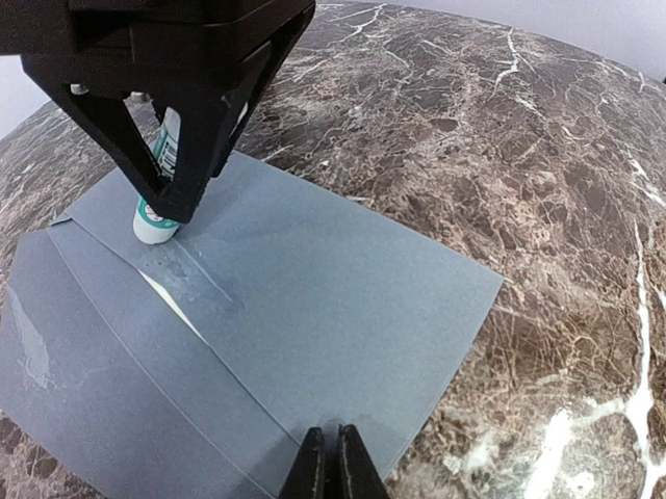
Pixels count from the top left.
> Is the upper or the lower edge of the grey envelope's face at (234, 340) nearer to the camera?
Lower
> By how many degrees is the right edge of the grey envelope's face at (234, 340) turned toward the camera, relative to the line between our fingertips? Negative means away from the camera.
4
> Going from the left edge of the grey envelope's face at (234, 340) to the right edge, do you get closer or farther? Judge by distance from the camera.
Closer
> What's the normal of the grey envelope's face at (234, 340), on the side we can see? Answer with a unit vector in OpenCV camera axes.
(-0.08, -0.61, -0.79)
